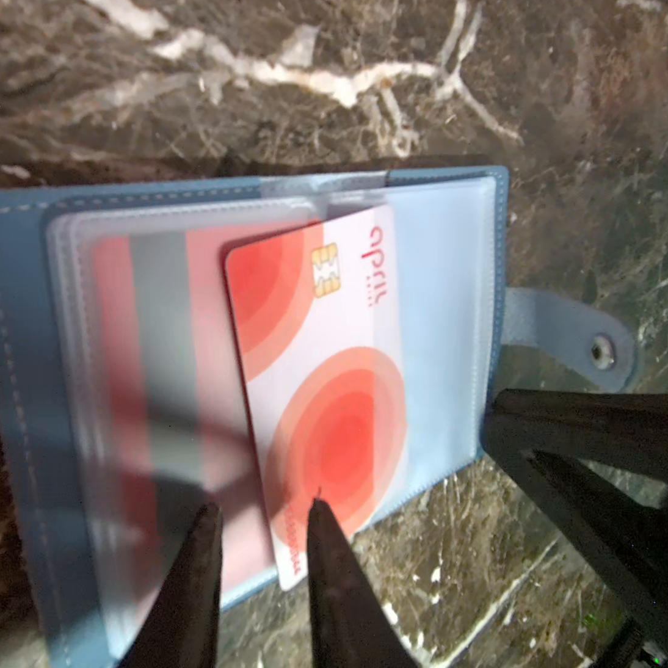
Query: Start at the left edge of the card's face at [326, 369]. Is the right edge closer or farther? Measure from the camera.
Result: farther
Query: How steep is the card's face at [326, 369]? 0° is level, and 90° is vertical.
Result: 3°
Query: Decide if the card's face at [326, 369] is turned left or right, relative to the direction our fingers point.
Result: right
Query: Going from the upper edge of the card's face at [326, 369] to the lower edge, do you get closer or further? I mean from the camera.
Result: further
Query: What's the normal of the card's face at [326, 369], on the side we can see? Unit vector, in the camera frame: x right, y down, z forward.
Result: x=0.67, y=0.22, z=-0.70
